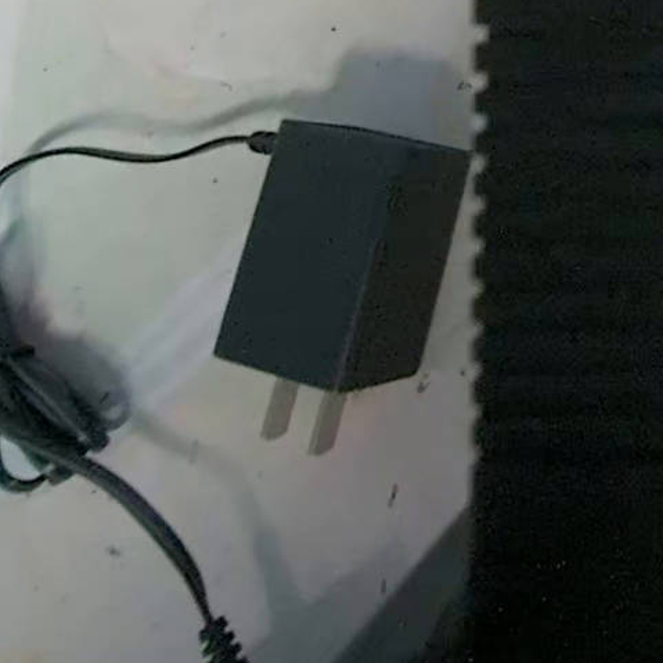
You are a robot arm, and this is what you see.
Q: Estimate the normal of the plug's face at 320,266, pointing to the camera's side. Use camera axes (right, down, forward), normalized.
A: (-0.65, 0.06, -0.76)
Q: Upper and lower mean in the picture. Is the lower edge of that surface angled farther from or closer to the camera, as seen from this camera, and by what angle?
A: 1 degree farther
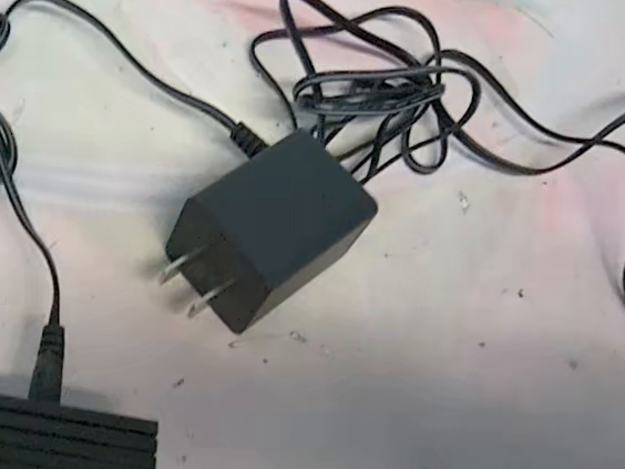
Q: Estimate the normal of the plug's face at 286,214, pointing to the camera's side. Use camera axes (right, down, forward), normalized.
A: (0.42, -0.57, -0.71)
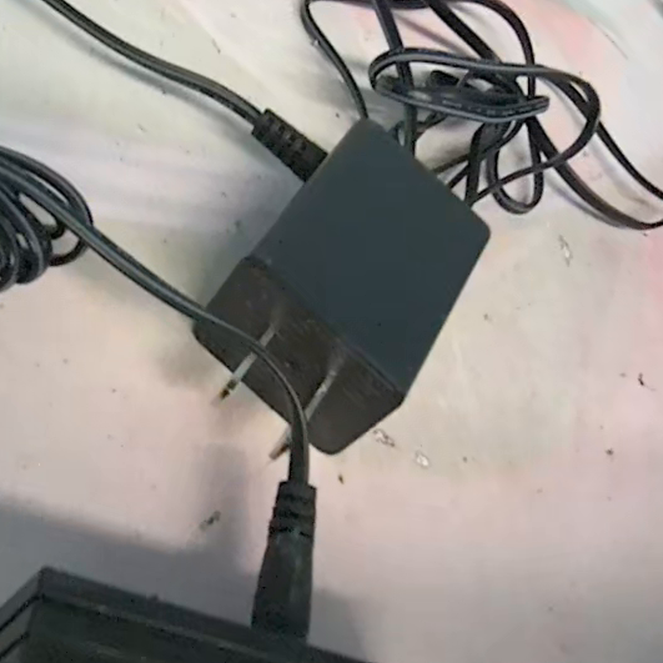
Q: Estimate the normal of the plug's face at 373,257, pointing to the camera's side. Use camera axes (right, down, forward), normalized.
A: (0.51, -0.46, -0.72)
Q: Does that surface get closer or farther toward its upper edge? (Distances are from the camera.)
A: farther
